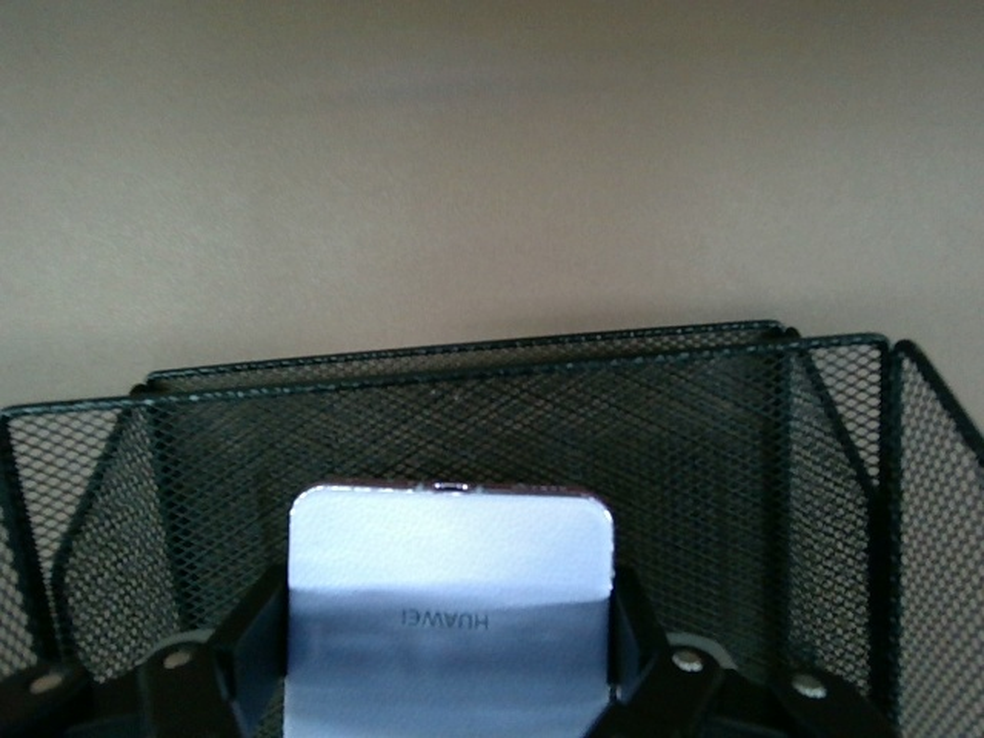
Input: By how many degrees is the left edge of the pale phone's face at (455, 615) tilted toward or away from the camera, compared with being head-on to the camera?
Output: away by 5 degrees
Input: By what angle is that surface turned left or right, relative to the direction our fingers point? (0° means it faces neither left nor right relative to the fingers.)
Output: left by 2 degrees
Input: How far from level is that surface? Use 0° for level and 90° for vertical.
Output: 7 degrees
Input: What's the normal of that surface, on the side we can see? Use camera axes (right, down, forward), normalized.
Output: x=-0.02, y=-0.01, z=-1.00
